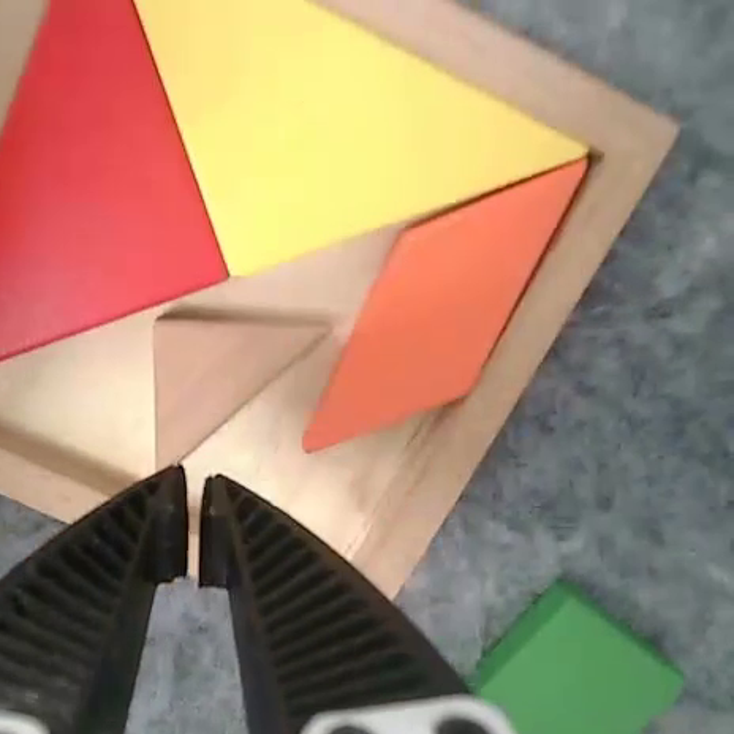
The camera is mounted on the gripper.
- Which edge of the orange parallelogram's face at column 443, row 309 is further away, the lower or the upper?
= Lower.
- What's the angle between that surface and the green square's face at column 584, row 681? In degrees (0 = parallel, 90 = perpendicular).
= 6 degrees.
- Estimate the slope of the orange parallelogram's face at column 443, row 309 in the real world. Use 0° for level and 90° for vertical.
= 3 degrees.
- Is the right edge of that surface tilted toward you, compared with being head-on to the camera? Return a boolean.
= False
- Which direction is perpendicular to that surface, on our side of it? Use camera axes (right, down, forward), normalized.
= x=0.12, y=0.29, z=-0.95
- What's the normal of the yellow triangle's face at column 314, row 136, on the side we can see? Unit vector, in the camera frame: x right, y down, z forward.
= x=0.14, y=0.23, z=-0.96
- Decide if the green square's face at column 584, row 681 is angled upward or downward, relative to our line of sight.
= Down.
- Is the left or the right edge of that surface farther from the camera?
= Right.
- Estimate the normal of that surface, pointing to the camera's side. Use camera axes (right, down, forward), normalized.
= x=0.12, y=0.19, z=-0.97
